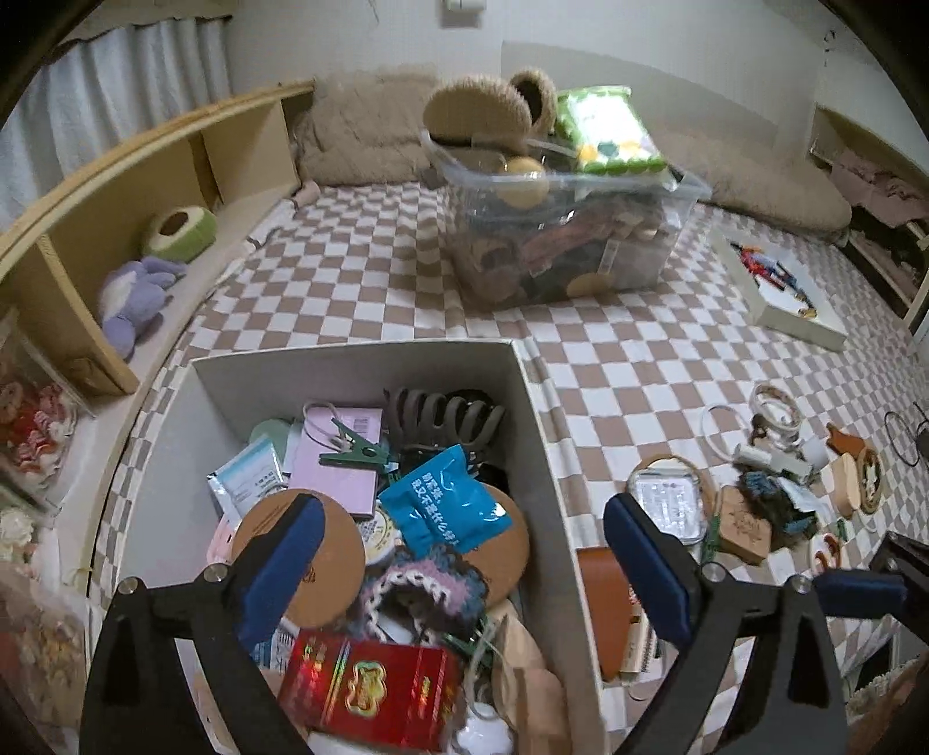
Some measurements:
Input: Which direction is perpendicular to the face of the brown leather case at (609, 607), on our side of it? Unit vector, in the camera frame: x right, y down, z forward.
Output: [-0.15, -0.58, -0.80]
